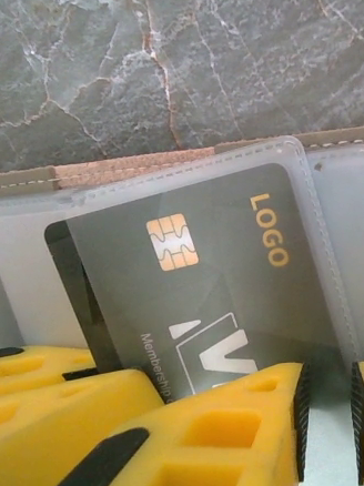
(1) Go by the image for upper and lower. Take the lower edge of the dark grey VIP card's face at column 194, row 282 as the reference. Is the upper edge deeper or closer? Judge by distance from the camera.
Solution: closer
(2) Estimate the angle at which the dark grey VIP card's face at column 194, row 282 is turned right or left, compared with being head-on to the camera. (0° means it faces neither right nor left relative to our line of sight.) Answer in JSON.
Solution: {"direction": "left", "degrees": 24}
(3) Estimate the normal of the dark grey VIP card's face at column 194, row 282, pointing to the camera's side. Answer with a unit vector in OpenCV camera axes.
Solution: [-0.42, 0.26, -0.87]
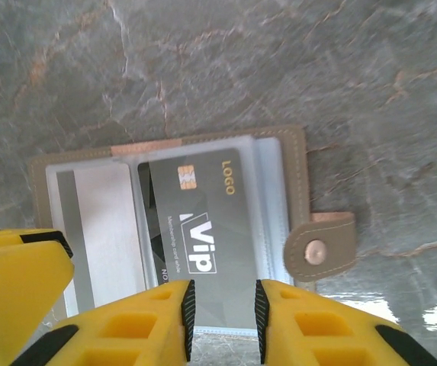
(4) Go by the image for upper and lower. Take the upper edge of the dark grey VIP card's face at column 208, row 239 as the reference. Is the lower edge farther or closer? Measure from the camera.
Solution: farther
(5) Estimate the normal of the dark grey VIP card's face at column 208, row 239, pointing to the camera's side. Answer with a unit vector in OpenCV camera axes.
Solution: [-0.29, 0.13, -0.95]
